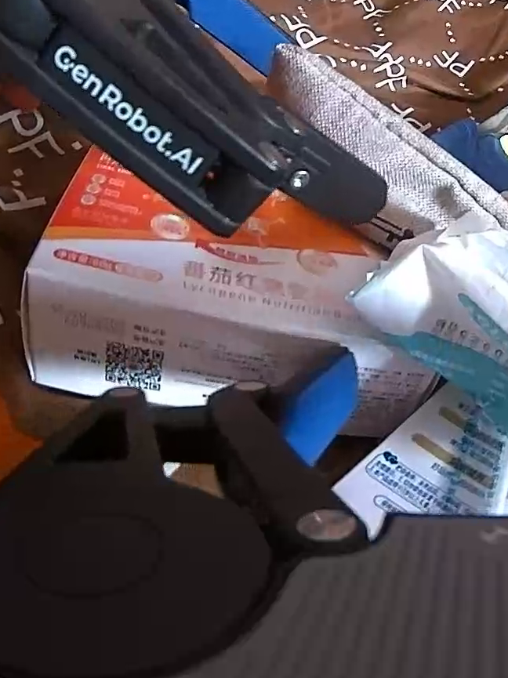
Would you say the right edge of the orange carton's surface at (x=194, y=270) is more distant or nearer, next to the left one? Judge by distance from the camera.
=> More distant
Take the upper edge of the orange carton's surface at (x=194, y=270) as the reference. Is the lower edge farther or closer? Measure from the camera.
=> Closer
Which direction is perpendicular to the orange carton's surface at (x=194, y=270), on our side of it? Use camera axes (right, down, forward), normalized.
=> x=0.19, y=-0.65, z=-0.74
